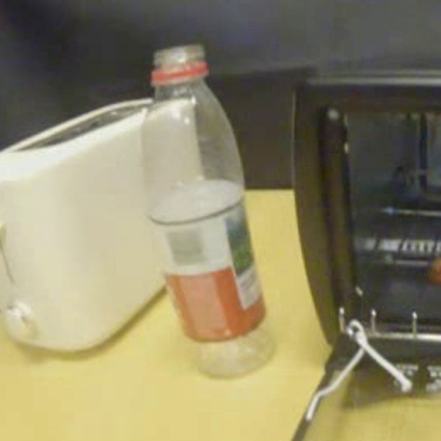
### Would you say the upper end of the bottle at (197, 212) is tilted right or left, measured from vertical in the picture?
Left

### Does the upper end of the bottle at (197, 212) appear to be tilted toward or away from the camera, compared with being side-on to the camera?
Toward

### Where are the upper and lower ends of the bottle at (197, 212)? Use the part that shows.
(177, 46) and (244, 374)

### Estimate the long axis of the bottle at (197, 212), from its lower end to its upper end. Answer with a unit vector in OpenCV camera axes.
x=-0.20, y=-0.93, z=-0.30

